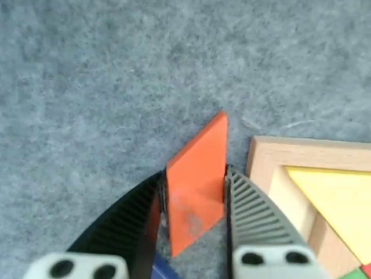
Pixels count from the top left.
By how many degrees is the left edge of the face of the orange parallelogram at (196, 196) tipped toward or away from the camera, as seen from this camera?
3 deg toward the camera

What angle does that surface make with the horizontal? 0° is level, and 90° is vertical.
1 deg

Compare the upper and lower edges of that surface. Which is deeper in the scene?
The lower edge

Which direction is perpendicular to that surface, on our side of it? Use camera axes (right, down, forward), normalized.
[0.01, 0.35, -0.94]

